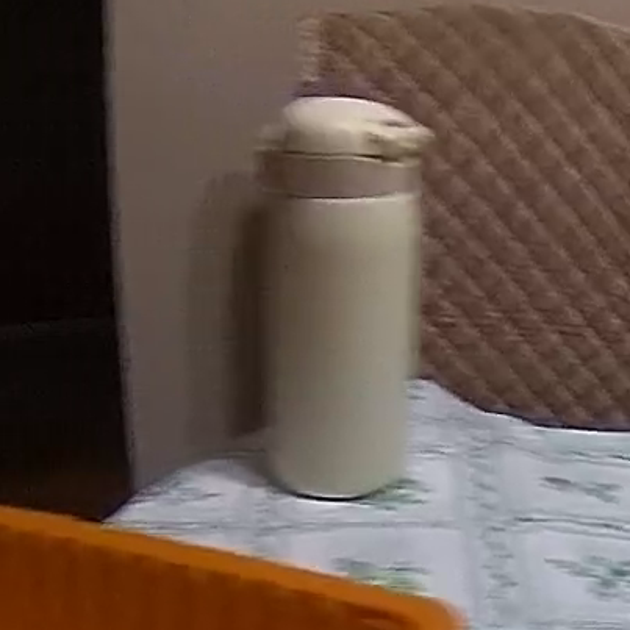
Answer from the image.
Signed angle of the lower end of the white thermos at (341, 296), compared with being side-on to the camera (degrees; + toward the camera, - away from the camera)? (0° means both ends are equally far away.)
-17
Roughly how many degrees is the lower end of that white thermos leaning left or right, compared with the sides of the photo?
0°
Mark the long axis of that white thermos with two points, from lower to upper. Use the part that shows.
(342, 498) and (345, 96)
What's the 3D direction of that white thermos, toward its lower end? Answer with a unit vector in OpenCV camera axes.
[0.02, 0.95, 0.31]
